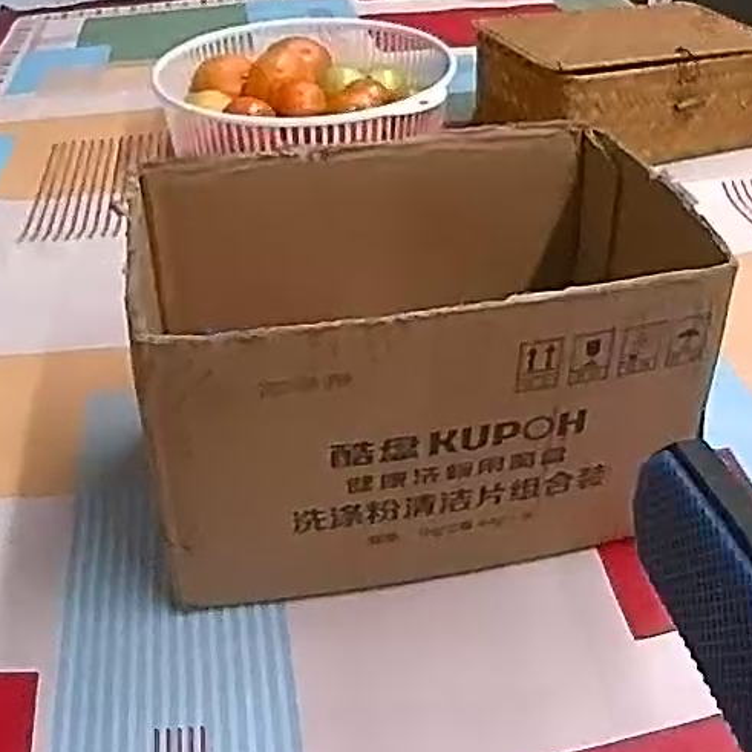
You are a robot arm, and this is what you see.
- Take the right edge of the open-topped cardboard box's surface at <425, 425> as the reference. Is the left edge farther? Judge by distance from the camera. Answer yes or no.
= no
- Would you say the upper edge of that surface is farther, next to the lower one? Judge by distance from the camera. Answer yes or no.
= no
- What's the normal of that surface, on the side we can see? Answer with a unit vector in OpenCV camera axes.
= (0.20, 0.62, -0.76)
